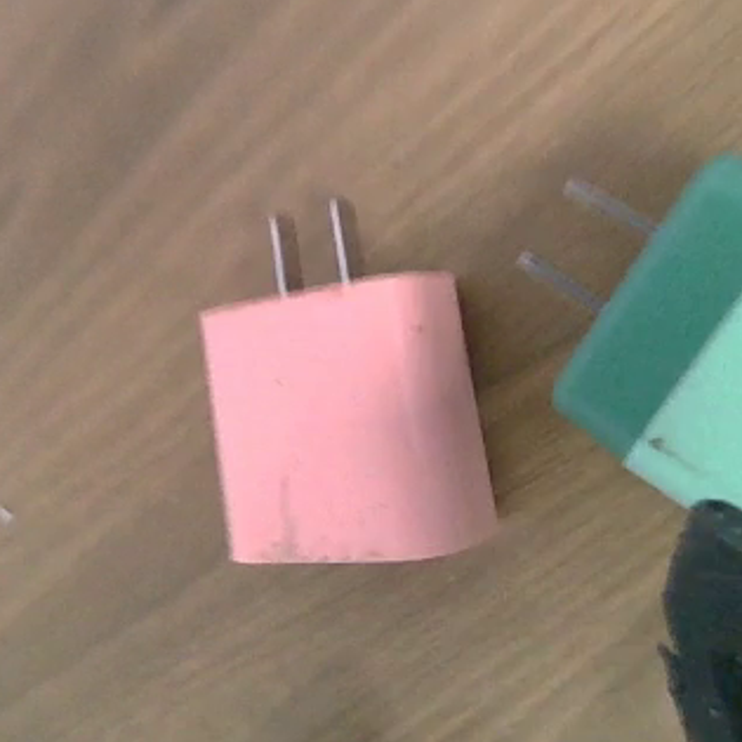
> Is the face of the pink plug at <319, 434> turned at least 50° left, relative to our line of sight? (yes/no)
no
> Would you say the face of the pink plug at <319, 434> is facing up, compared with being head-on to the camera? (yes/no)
no
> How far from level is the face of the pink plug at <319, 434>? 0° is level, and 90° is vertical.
1°
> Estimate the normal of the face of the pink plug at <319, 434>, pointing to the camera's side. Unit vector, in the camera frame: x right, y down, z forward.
x=-0.45, y=0.08, z=-0.89
